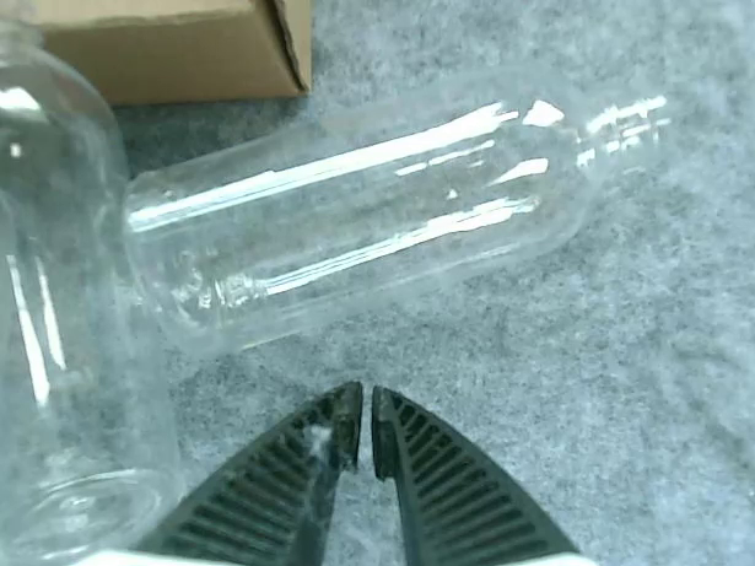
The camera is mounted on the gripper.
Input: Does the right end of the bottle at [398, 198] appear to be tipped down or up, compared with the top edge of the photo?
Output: up
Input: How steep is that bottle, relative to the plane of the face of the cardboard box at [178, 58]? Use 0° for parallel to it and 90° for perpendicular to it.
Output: 14 degrees
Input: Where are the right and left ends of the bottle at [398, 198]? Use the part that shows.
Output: [669, 113] and [138, 278]
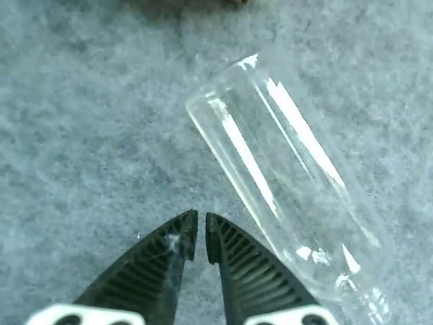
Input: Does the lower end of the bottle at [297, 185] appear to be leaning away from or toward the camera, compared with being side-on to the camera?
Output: away from the camera
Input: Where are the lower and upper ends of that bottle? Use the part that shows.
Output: [383, 323] and [225, 69]
